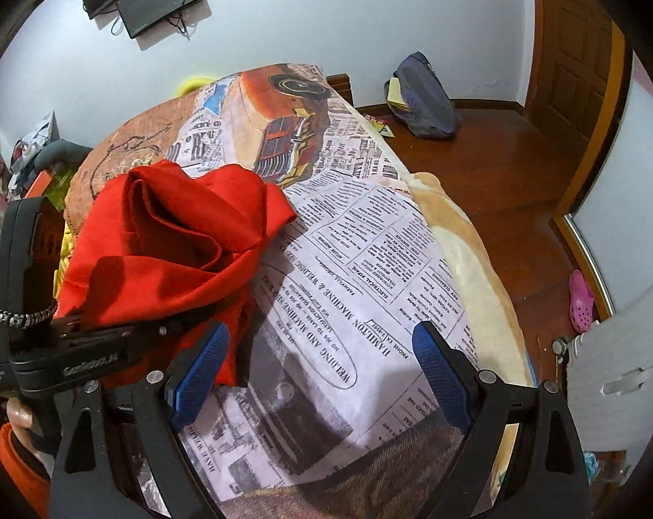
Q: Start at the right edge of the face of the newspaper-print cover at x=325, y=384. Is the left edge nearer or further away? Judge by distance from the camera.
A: further away
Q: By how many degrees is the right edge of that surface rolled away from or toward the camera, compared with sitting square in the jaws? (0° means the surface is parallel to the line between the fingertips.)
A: toward the camera by 16 degrees
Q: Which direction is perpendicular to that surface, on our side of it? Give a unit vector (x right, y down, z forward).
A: [-0.24, -0.55, -0.80]
